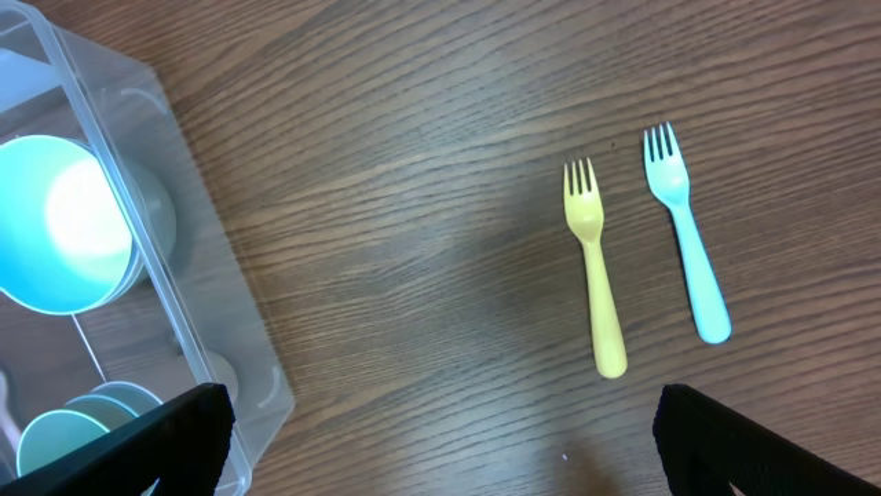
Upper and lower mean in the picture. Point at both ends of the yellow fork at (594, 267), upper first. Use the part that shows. (574, 161) and (615, 378)
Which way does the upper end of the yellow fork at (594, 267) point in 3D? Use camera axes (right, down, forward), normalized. x=-0.22, y=-0.97, z=-0.10
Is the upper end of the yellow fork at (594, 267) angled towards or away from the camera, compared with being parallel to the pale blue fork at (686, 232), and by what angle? away by 2°
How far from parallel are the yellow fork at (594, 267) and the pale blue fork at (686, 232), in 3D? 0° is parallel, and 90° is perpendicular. 8°
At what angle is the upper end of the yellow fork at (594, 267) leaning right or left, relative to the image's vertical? left by 11°
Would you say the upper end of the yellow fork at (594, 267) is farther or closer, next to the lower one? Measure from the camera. closer
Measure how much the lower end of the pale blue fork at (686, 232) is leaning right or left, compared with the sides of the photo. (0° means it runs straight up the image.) right by 18°
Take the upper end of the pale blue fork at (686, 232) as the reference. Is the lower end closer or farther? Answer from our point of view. farther
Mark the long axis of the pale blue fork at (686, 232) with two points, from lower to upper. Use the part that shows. (721, 343) and (653, 128)
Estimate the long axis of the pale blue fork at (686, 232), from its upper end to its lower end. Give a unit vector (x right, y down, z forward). x=0.35, y=0.93, z=0.10
